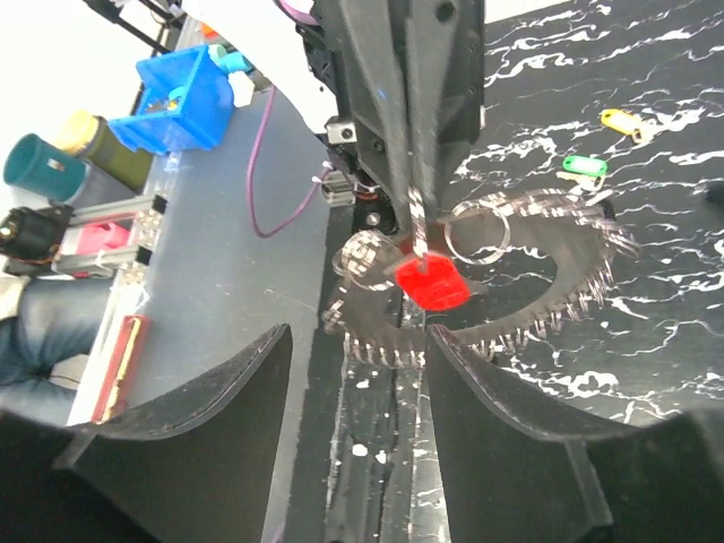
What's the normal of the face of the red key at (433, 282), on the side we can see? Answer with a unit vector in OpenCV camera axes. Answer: x=0.00, y=0.79, z=-0.61
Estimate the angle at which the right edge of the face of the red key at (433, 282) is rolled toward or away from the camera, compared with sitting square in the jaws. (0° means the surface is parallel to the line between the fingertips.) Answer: 0 deg
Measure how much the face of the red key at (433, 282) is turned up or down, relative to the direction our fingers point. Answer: Down by 3 deg
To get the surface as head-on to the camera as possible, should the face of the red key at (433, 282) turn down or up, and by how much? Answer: Turn it up by 54 deg
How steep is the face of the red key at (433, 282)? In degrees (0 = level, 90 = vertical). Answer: 77 deg
